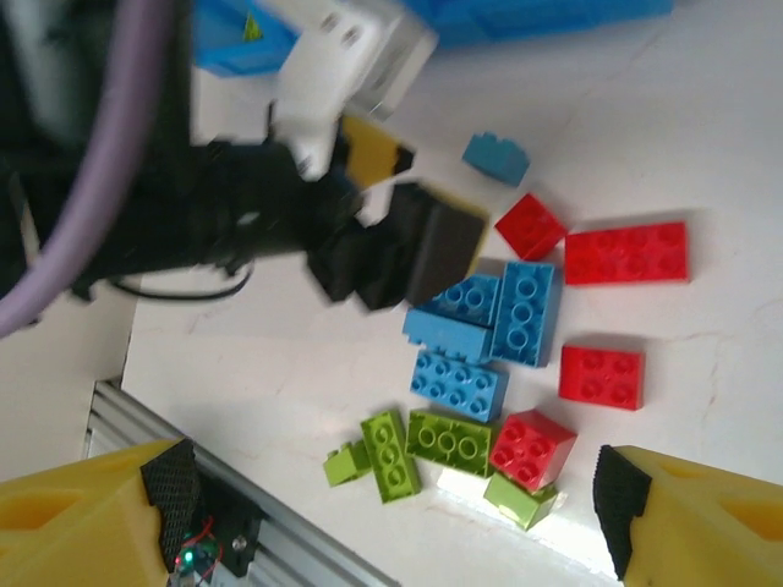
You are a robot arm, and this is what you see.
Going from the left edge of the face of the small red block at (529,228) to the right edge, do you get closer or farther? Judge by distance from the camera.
Closer.

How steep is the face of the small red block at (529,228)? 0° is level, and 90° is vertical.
7 degrees.

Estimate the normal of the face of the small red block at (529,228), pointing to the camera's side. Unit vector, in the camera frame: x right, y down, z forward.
(-0.68, -0.01, -0.74)

